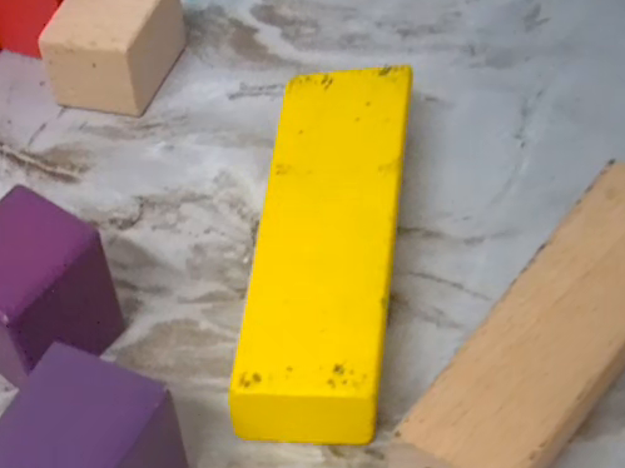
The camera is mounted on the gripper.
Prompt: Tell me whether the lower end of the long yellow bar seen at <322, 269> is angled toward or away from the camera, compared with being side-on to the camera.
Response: toward

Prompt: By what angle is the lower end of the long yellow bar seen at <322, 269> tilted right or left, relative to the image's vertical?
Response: left by 5°

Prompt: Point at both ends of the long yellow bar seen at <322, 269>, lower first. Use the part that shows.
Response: <308, 444> and <338, 68>

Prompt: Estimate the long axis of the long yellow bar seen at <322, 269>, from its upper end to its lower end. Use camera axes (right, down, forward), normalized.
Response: x=-0.03, y=0.68, z=-0.73

